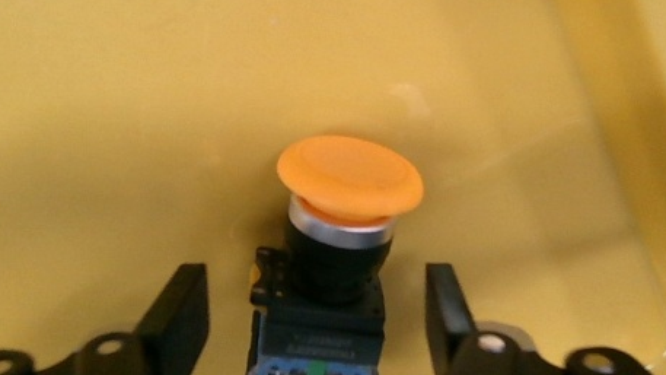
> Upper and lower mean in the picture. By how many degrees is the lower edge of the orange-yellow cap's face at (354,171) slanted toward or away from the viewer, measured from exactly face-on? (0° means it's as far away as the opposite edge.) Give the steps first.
Normal (right, down, forward): (0.08, -0.85, -0.52)
Result: 60 deg toward.
